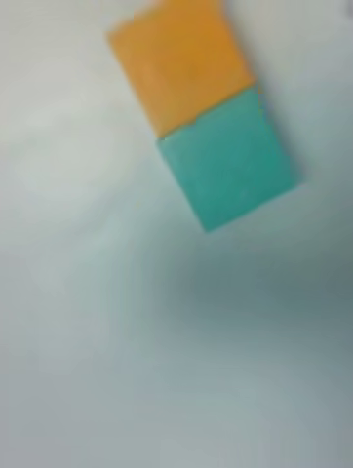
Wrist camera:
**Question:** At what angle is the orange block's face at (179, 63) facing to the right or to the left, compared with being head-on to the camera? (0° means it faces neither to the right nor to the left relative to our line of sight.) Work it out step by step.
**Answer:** Normal (right, down, forward): [-0.02, 0.19, -0.98]
Result: Left by 1 degree.

